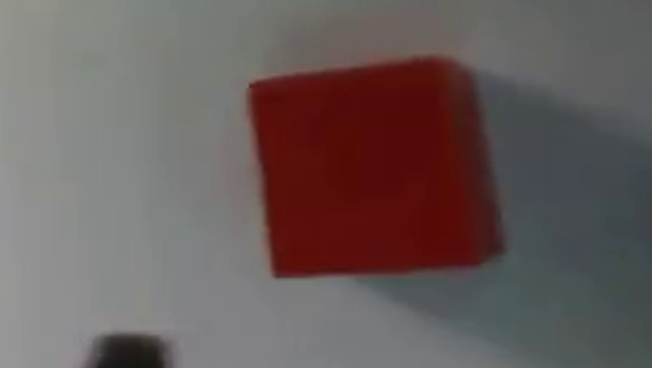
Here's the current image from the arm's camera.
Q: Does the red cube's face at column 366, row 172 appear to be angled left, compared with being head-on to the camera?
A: yep
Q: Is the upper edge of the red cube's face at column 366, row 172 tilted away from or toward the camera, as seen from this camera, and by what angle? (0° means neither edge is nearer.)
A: away by 3 degrees
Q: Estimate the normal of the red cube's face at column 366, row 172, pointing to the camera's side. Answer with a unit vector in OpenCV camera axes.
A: (-0.26, -0.04, -0.96)
